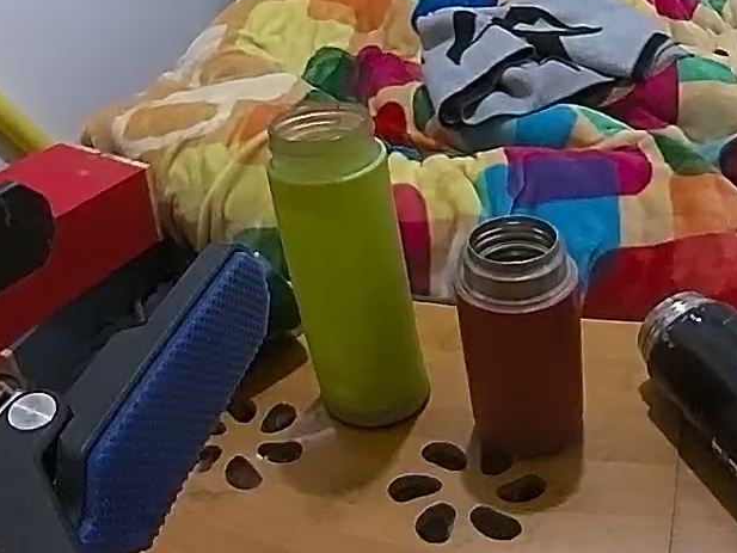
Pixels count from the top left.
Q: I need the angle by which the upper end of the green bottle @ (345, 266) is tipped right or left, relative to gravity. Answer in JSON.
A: {"direction": "none", "degrees": 0}
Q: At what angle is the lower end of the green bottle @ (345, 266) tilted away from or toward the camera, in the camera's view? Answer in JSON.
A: {"direction": "away", "degrees": 31}
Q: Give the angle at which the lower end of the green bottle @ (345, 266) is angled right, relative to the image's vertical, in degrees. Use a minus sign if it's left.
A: 11
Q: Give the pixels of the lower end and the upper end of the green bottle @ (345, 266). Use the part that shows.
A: (381, 425) and (317, 104)
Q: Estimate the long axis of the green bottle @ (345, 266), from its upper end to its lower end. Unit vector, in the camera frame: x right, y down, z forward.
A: [0.15, 0.85, 0.51]
